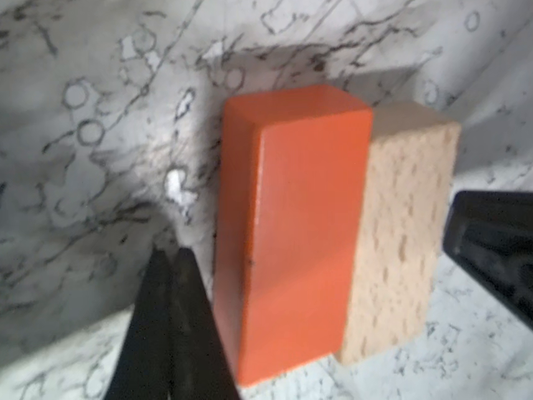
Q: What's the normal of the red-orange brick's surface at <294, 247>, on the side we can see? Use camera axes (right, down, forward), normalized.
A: (0.50, 0.50, -0.71)
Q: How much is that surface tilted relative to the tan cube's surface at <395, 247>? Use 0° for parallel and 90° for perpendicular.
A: 0 deg
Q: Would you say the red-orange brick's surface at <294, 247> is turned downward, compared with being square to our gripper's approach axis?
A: no
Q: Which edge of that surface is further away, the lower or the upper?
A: lower
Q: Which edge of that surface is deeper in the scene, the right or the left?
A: right
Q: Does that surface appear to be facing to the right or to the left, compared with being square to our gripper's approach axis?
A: right
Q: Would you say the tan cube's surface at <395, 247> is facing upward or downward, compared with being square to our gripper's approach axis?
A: up
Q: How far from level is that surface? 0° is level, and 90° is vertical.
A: 2 deg
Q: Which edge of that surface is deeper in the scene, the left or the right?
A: right
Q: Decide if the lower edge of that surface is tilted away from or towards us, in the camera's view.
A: away
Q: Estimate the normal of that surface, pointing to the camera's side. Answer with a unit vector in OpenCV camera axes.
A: (0.51, 0.50, -0.70)
